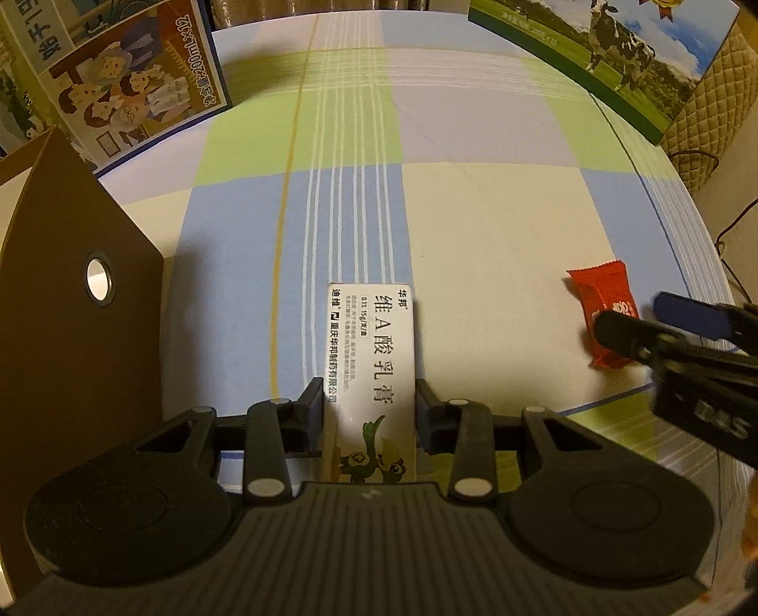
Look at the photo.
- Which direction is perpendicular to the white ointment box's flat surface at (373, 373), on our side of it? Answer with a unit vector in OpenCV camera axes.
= x=0.02, y=-0.36, z=-0.93
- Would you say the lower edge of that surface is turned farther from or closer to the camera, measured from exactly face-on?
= closer
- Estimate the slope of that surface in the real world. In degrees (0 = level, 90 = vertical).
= 1 degree
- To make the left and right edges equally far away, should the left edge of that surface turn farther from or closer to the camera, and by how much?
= 0 degrees
